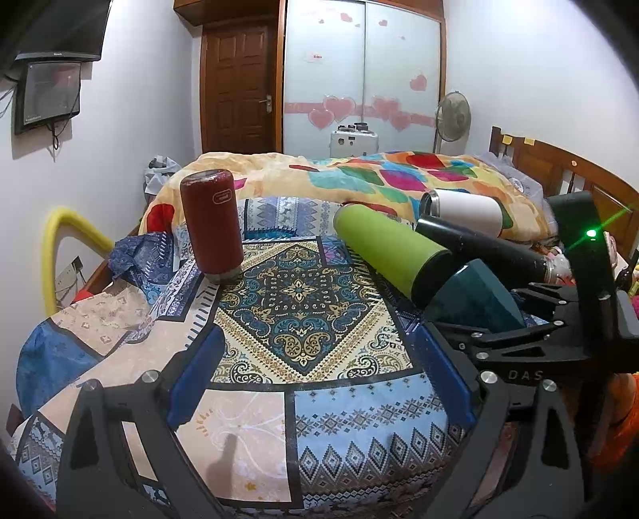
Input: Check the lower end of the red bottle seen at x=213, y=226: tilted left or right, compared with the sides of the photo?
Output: right
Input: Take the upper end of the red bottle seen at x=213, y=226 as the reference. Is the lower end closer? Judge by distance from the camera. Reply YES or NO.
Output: NO
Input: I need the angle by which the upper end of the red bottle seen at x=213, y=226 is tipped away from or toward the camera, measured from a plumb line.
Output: 0 degrees
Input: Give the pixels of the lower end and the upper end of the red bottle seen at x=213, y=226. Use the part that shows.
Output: x=224, y=283 and x=206, y=170
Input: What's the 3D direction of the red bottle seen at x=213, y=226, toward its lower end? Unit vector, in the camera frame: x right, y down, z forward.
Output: [-0.02, 0.86, 0.51]
